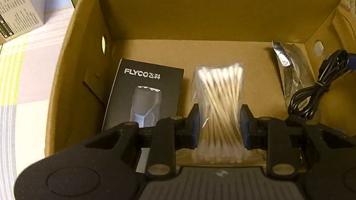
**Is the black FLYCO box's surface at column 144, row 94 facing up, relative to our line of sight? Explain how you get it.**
Normal (right, down, forward): x=0.02, y=-0.31, z=-0.95
Result: yes

